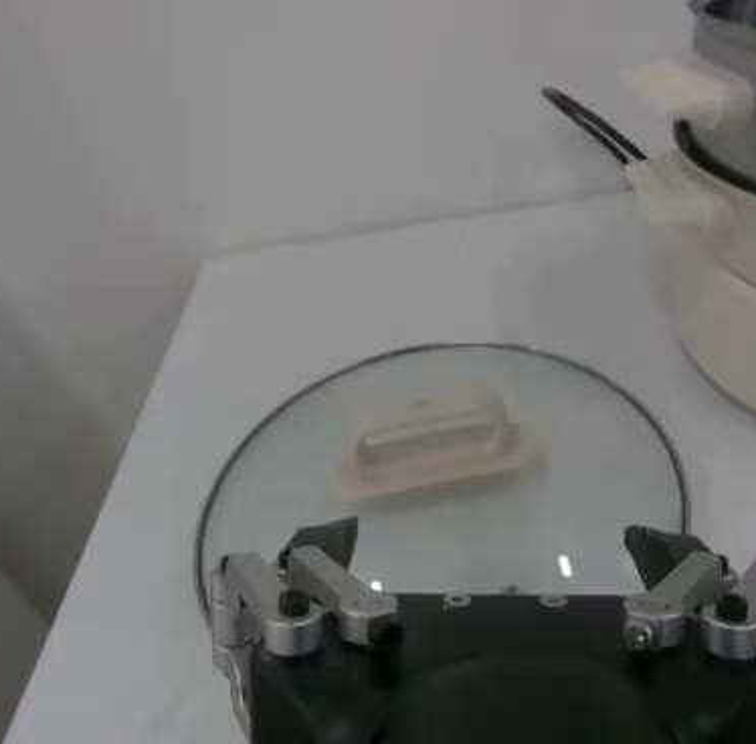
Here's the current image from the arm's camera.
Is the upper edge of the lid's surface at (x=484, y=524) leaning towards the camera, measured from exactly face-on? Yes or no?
no

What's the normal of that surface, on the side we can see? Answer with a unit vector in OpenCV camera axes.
(-0.19, -0.79, -0.59)

